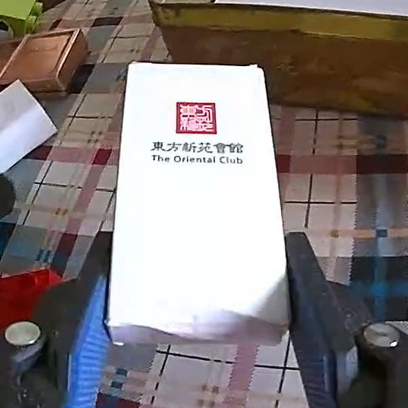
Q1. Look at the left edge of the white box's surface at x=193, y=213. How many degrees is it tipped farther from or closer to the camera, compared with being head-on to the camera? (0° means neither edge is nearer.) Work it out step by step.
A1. Normal (right, down, forward): (0.03, -0.39, -0.92)
Result: 0 degrees

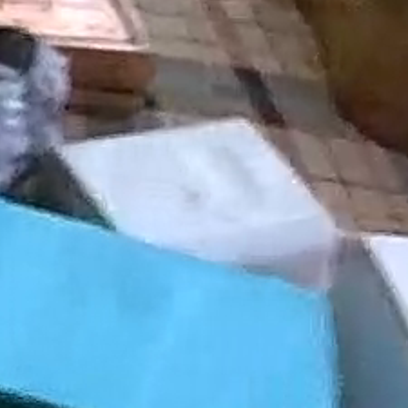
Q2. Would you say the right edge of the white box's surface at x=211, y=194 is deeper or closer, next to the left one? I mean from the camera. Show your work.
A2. Normal (right, down, forward): (0.32, -0.74, -0.59)
Result: deeper

